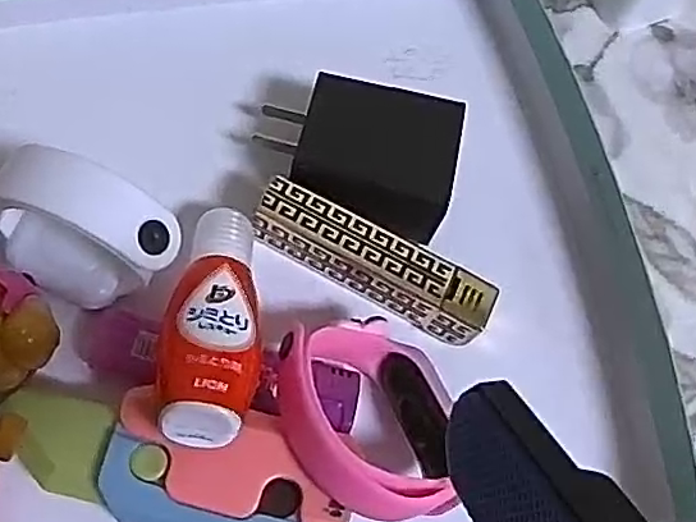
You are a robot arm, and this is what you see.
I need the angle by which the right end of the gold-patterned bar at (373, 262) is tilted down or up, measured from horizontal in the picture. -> Down by 28°.
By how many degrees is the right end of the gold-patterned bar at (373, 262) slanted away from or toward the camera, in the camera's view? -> Away by 2°.
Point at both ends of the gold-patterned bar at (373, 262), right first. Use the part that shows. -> (487, 322) and (258, 202)
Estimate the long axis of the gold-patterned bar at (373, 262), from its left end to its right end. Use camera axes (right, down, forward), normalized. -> (0.89, 0.46, 0.01)
